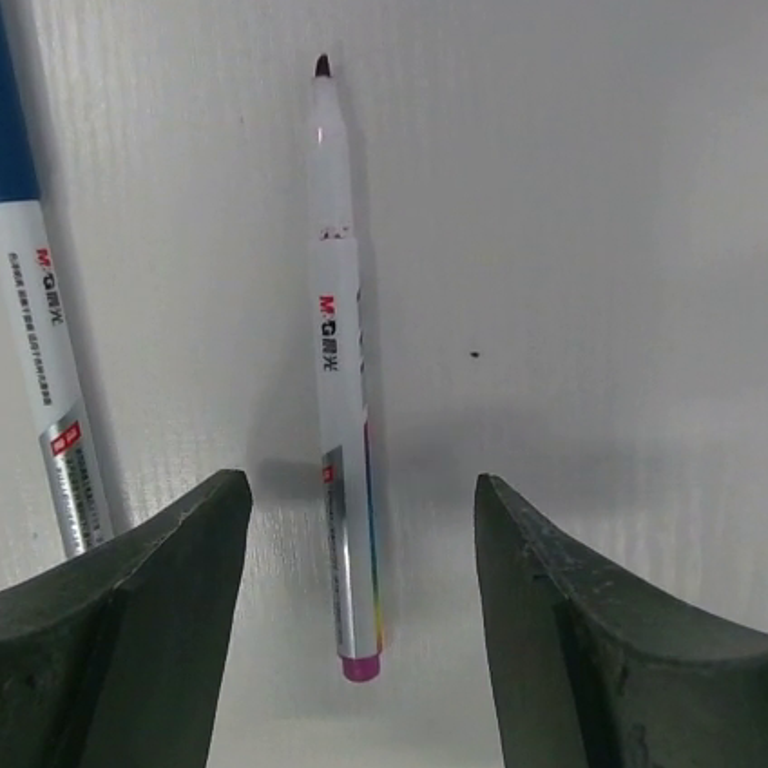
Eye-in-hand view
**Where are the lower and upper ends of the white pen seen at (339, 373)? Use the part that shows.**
(358, 681) and (321, 55)

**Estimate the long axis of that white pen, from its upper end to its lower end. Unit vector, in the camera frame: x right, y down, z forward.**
[0.05, 0.98, 0.19]

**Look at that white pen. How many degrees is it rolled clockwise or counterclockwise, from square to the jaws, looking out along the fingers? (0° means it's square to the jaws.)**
3° counterclockwise.

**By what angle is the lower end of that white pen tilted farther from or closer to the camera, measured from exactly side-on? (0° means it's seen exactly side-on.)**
12° farther from the camera.

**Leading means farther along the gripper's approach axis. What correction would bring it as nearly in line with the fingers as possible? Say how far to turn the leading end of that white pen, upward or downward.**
Turn it 53° downward.

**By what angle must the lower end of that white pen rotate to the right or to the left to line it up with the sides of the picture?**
Turn it 3° to the left.

